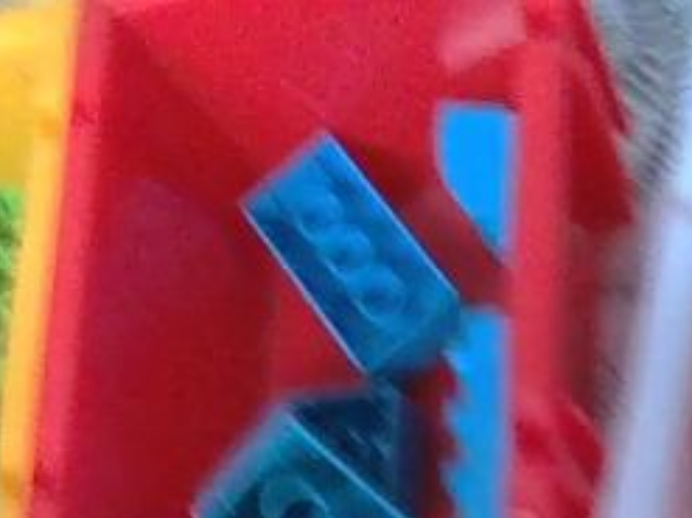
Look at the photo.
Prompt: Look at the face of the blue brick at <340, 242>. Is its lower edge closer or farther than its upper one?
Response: closer

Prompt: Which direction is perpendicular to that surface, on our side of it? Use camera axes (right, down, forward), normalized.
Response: [-0.41, -0.39, -0.82]

